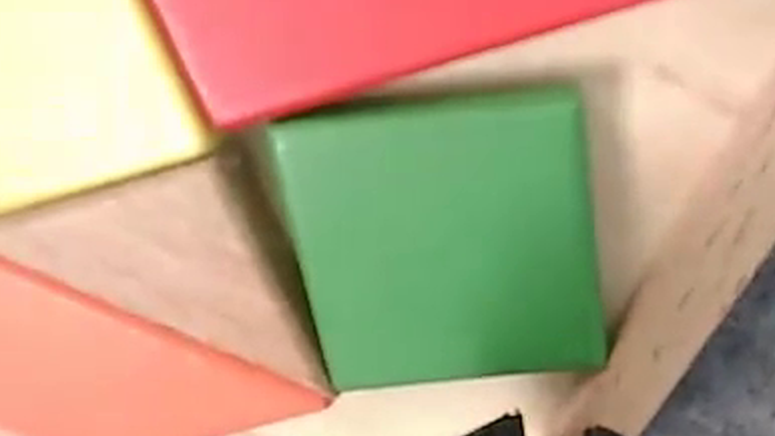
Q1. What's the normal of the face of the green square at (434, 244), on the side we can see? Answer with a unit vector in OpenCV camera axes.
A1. x=-0.19, y=0.39, z=-0.90

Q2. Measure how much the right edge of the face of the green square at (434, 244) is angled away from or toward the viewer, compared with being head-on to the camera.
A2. 9° toward.

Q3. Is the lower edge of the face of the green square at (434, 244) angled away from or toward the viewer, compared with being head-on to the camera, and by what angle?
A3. 25° away.

